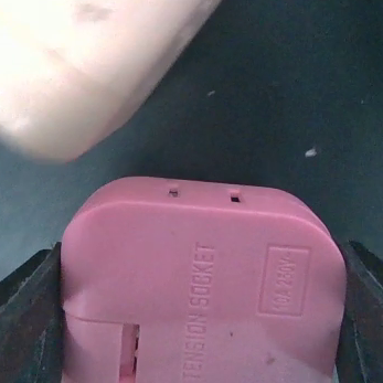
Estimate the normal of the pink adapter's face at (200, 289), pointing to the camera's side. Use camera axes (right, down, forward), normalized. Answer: (0.01, 0.27, -0.96)
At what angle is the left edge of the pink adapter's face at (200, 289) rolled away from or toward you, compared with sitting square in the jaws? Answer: 1 deg toward me
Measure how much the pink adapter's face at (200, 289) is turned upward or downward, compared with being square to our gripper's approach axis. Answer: 20 deg upward
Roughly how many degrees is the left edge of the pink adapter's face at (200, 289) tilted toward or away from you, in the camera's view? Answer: 2 deg toward me
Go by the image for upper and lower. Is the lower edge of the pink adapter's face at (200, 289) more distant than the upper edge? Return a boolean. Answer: True
